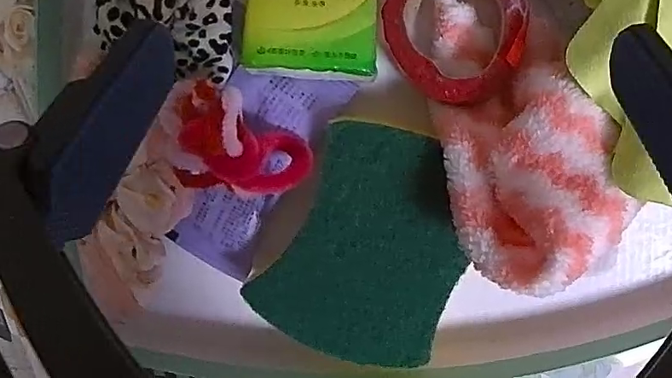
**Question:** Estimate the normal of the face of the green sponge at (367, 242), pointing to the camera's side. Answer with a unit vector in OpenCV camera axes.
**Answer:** (-0.10, 0.26, -0.96)

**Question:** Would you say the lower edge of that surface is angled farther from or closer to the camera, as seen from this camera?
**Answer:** farther

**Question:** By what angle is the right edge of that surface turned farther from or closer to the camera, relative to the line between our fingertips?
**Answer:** 1 degree closer

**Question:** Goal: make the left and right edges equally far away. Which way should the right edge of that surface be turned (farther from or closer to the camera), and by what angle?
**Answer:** turn it 3 degrees farther from the camera

